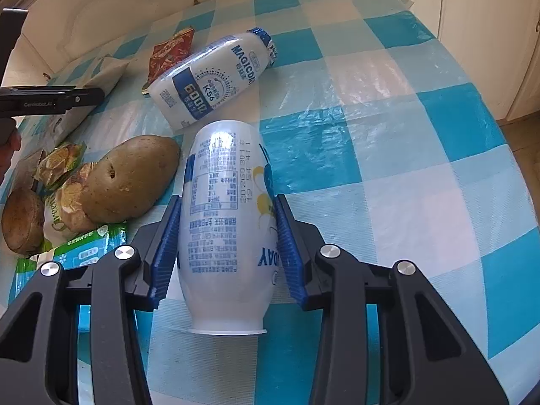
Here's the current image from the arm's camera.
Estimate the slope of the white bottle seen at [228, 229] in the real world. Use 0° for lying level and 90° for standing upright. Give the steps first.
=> Ends: upper [223, 119]; lower [233, 336]
Axis, lower to upper (right, down, forward): x=-0.11, y=-0.95, z=0.30
Up: x=-0.20, y=-0.41, z=-0.89
Result: 8 degrees
